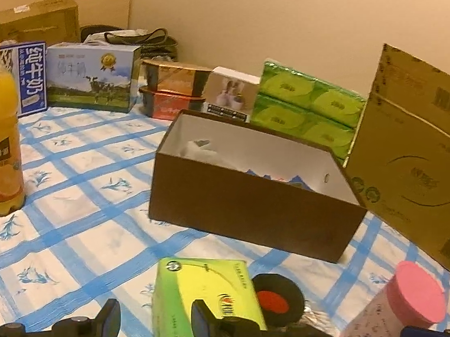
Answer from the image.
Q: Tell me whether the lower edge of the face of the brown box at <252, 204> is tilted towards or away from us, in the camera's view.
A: Away from us.
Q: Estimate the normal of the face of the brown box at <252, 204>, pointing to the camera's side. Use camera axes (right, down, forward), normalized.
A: (-0.04, 0.45, -0.89)
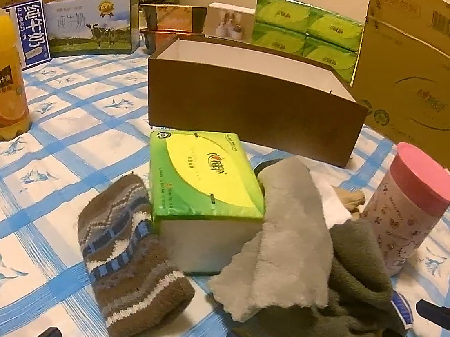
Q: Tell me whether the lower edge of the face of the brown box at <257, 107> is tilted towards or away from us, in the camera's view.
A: Away from us.
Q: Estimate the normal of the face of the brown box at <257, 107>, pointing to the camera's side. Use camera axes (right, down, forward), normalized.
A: (-0.09, 0.57, -0.82)
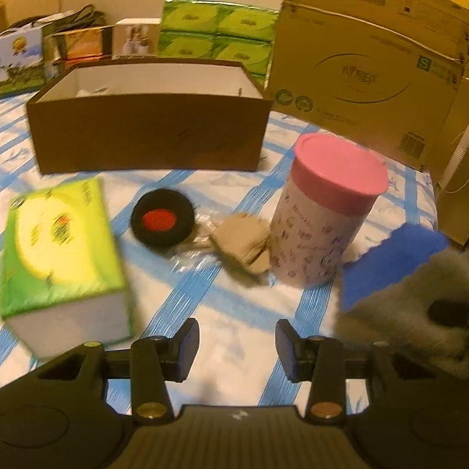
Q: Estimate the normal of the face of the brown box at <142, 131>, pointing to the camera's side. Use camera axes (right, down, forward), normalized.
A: (0.15, 0.72, -0.67)
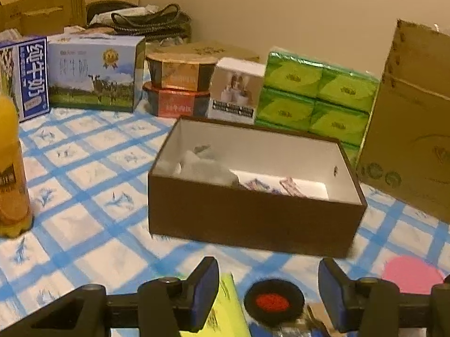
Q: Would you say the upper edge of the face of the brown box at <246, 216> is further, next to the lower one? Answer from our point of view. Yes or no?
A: No.
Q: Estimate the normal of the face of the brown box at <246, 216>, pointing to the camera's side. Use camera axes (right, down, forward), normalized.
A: (-0.09, 0.51, -0.85)
